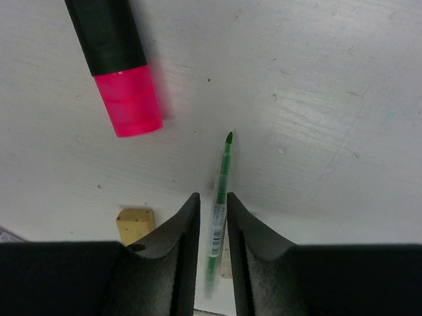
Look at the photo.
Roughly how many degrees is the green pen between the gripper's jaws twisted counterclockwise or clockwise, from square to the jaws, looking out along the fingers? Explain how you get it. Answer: Ends: upper (229,131); lower (208,292)
Axis, lower to upper (right, down, forward): (0.09, -0.89, -0.44)
Fingers: (0.01, -0.76, 0.65)
Result: clockwise by 6 degrees
